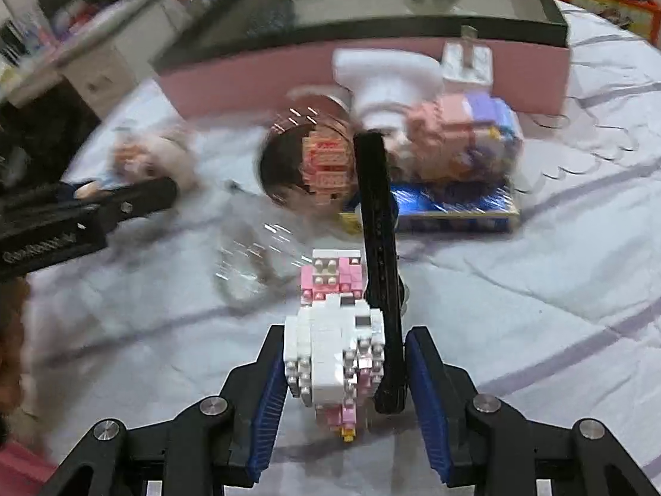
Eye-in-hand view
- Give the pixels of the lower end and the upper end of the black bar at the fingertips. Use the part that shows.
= (398, 414) and (365, 130)
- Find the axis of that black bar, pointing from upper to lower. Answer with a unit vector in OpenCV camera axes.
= [0.11, 0.99, -0.10]
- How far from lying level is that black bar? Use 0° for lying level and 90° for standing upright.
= 27°.
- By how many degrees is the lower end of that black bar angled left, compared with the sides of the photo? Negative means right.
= -7
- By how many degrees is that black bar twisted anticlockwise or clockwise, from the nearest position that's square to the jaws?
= 7° anticlockwise.
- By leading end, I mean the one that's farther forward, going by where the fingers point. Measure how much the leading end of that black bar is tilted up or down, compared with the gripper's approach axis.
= 69° up.
